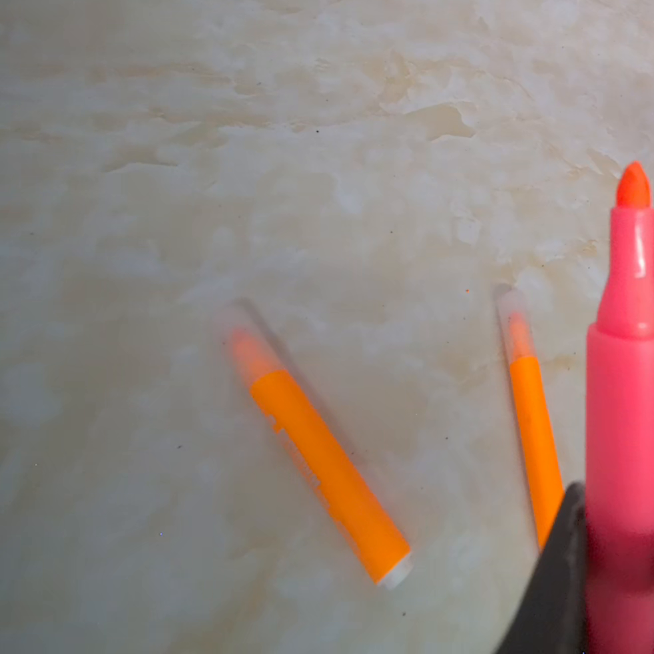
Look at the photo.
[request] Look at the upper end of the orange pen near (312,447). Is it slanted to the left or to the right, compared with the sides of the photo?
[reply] left
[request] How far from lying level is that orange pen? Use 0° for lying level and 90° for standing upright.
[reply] 2°
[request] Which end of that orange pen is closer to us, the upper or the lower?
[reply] lower
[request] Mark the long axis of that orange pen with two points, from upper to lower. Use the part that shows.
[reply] (222,309) and (401,581)
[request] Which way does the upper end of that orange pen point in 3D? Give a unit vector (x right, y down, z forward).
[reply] [-0.49, -0.75, 0.44]
